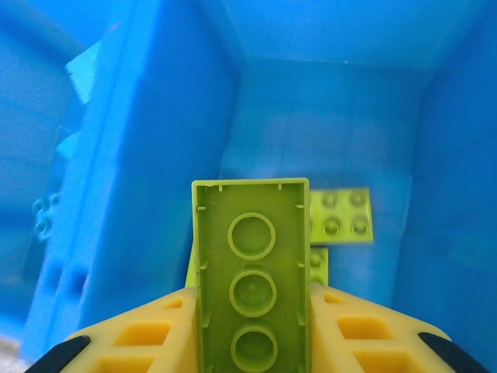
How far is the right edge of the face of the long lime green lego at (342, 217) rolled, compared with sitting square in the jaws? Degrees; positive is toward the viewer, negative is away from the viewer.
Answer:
12
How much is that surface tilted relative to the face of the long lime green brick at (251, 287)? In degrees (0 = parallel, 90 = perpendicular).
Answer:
12 deg
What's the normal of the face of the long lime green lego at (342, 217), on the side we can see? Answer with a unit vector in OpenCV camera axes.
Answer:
[-0.22, -0.14, -0.96]
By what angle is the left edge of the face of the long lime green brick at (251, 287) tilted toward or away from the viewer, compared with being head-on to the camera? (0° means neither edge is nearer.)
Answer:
away from the viewer by 2 deg
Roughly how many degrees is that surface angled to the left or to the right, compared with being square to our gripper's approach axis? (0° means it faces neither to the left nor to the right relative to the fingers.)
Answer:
to the left by 3 deg
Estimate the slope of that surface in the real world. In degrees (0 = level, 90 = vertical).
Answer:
12 deg
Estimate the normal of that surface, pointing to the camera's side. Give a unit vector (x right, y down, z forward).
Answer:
[-0.05, -0.02, -1.00]
